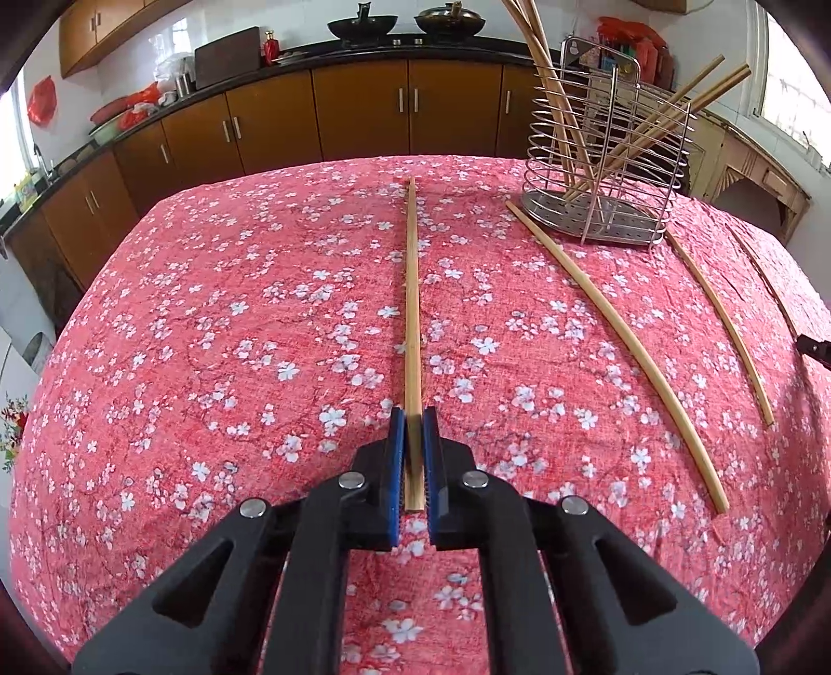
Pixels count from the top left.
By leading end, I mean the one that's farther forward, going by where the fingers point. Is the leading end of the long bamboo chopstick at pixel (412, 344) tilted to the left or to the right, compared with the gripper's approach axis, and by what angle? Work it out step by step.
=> Ends: upper (411, 177); lower (414, 511)
Axis, lower to upper (right, down, forward): (-0.01, -0.79, 0.62)
Fingers: (-0.01, -0.26, 0.96)
Result: 0°
